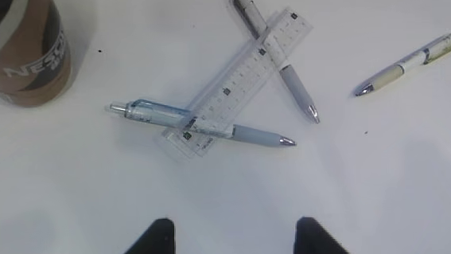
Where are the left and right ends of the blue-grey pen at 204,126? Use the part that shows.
109,103 and 295,147
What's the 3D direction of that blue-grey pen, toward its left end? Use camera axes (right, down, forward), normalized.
[-0.96, -0.23, -0.15]
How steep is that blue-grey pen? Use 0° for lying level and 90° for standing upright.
1°
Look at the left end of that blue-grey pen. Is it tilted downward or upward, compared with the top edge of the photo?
up
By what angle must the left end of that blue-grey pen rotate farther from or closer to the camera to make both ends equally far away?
turn it farther from the camera by 6°
